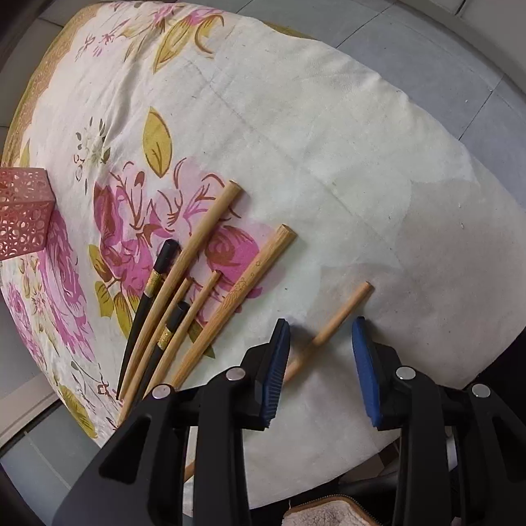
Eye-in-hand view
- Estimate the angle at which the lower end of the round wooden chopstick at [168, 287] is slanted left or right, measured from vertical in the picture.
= Left by 28 deg
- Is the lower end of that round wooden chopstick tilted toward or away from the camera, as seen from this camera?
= Away from the camera
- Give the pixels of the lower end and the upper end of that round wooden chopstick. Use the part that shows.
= [120, 399] and [236, 183]
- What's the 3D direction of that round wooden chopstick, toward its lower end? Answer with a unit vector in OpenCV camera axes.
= [-0.60, 0.73, 0.34]
